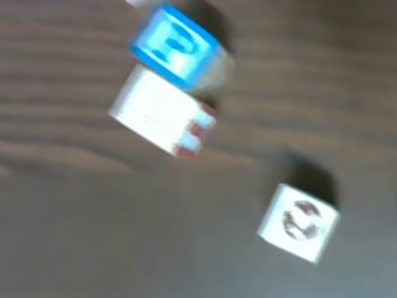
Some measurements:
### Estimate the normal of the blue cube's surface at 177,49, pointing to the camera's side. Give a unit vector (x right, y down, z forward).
(-0.30, -0.08, -0.95)

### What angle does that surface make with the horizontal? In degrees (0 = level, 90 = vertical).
0 degrees.

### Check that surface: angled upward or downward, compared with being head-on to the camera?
Up.

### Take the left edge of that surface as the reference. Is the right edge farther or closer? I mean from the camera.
Closer.

